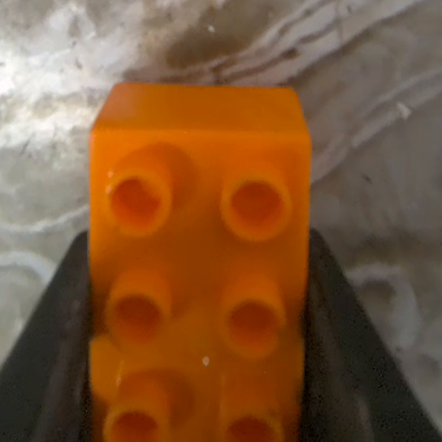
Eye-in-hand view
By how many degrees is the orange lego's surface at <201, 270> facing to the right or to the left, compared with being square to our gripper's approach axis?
left by 3°
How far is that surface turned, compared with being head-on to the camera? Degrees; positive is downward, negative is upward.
32
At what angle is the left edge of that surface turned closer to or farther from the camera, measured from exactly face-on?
farther by 2°
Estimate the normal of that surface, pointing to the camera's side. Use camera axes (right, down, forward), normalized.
x=0.00, y=0.47, z=-0.88
